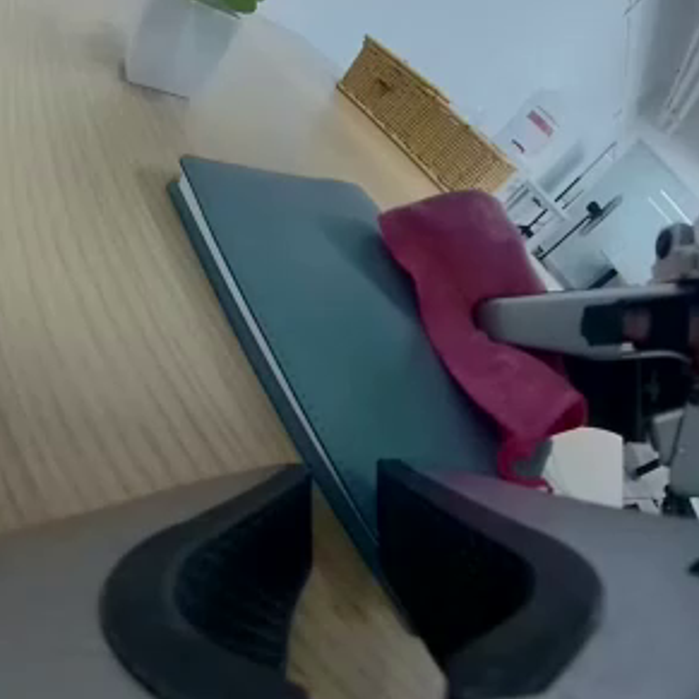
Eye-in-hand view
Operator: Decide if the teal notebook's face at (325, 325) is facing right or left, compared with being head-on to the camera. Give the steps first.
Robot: Normal (right, down, forward): (0.58, -0.49, -0.65)
Result: Right.
